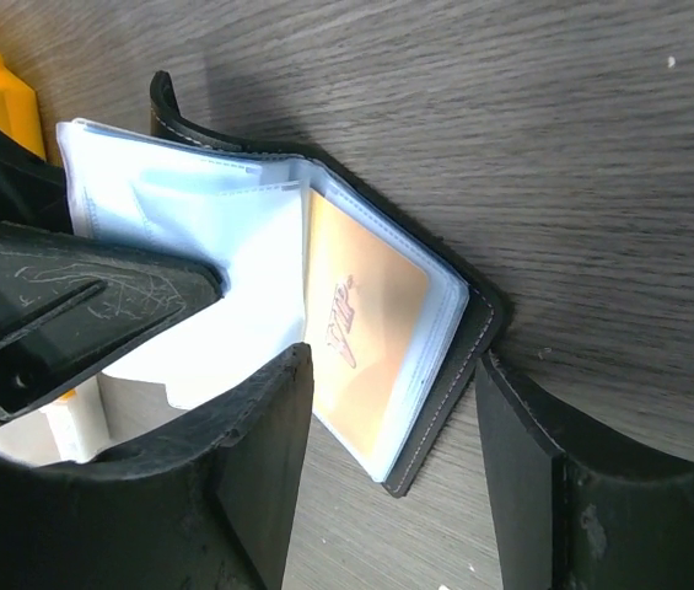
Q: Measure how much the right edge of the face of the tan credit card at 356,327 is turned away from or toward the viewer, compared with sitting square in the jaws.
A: Toward the viewer by 40°.
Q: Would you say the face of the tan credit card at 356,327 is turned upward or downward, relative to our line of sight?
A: Downward.
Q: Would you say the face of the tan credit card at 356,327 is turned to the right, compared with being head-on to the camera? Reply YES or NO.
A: NO
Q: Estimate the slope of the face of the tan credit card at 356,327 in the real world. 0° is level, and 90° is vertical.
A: 3°.
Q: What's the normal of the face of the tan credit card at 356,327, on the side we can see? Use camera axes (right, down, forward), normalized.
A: (-0.72, 0.31, -0.62)
